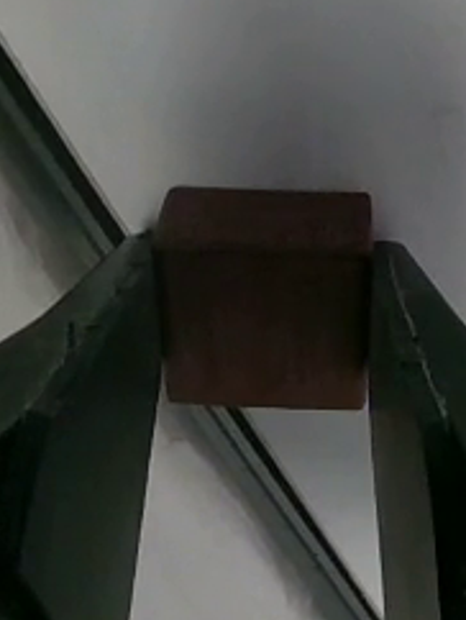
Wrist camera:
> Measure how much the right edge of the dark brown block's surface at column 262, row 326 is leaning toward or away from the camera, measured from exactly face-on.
6 degrees toward.
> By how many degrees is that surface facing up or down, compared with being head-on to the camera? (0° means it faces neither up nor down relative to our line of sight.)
39 degrees down.
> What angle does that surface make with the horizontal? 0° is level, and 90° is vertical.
2 degrees.
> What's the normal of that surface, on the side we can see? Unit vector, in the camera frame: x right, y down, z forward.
[-0.11, 0.61, -0.78]
